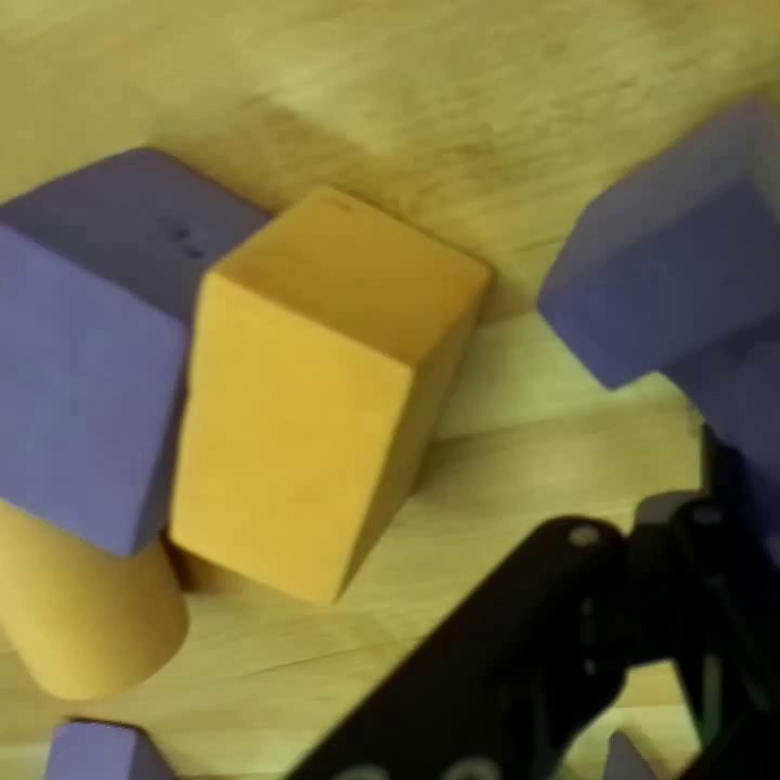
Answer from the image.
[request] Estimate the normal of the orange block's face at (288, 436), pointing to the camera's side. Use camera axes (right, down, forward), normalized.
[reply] (-0.41, 0.54, -0.74)
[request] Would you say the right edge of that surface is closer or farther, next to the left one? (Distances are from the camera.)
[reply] closer
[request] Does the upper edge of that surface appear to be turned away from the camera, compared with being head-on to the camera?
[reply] no
